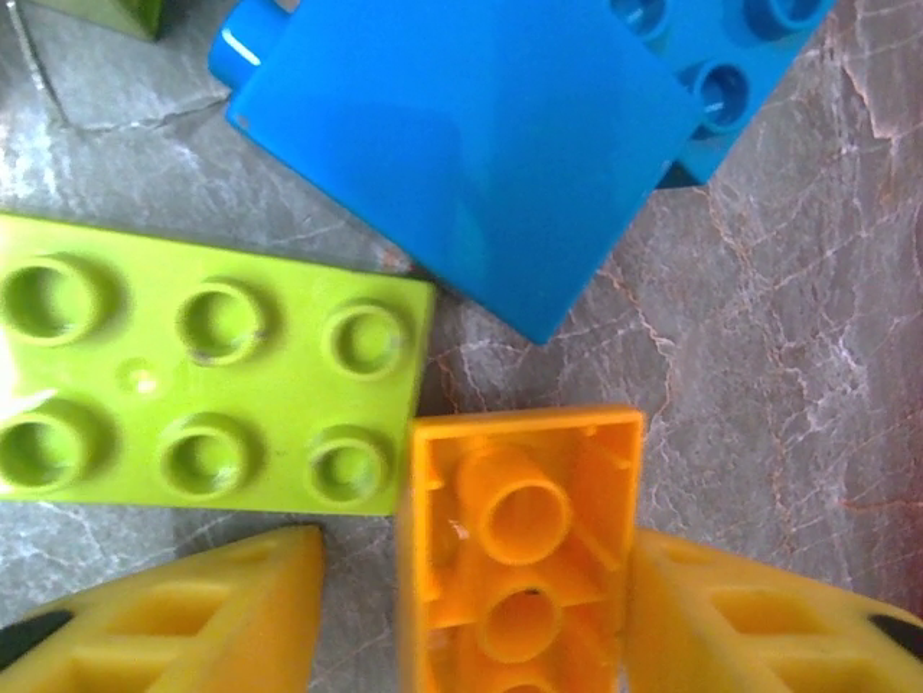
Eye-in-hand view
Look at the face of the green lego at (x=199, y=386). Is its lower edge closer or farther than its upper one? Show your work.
Normal (right, down, forward): (0.27, 0.20, -0.94)
Result: farther
